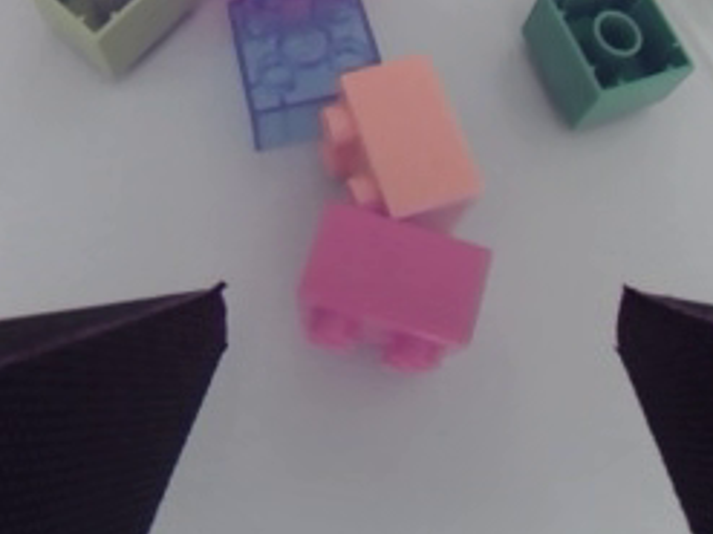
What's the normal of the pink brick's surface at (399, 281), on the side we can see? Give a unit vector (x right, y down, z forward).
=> (0.05, -0.24, -0.97)
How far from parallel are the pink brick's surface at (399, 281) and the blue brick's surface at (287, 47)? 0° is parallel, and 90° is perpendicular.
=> 2 deg
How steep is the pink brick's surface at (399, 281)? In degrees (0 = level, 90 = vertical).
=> 1 deg
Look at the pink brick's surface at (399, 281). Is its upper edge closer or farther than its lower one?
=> farther
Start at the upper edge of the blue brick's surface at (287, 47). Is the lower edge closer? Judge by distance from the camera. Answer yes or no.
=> yes
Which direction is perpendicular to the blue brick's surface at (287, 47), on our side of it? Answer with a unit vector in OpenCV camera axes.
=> (0.08, -0.21, -0.97)
